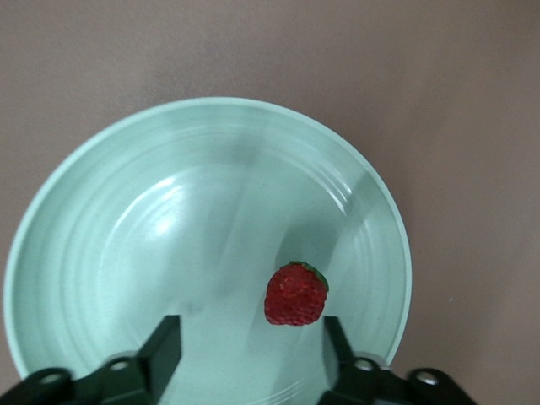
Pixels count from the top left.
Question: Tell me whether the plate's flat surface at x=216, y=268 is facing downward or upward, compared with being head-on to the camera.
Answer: Down.

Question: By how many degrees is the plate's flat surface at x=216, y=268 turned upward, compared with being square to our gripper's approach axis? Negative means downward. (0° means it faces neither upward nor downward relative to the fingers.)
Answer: -3

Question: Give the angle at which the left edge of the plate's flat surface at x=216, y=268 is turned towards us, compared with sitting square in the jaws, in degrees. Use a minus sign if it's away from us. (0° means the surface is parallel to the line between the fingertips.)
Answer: 9

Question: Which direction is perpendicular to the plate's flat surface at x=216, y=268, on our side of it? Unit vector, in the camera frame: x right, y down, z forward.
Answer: [0.14, 0.12, -0.98]

